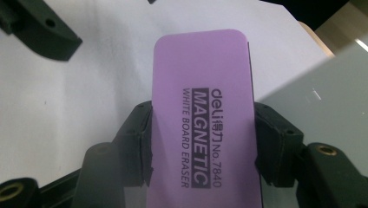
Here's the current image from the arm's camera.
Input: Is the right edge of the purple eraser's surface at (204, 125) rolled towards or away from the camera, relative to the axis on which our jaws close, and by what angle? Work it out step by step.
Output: Normal (right, down, forward): x=-0.18, y=-0.23, z=-0.96
Line between the fingertips: x=1.00, y=0.01, z=0.01
Result: 11 deg towards.
